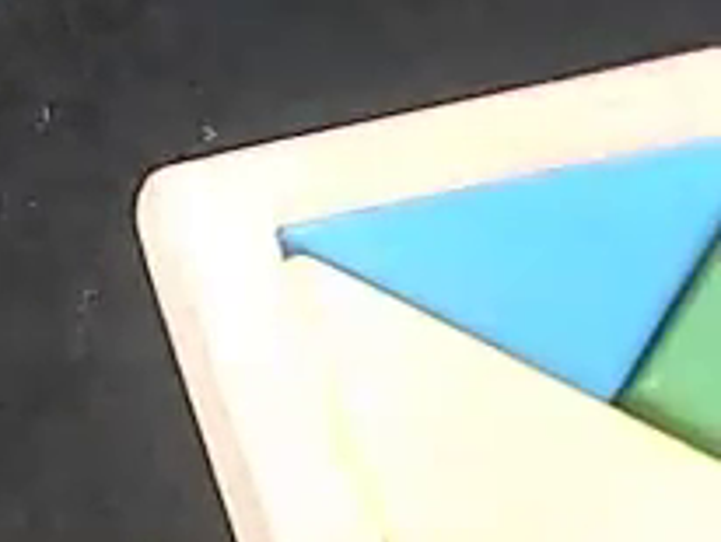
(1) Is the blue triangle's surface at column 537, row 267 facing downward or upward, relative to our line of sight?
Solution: up
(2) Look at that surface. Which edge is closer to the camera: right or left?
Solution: left
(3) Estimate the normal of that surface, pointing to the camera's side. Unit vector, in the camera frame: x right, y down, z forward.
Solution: [0.29, -0.42, -0.86]
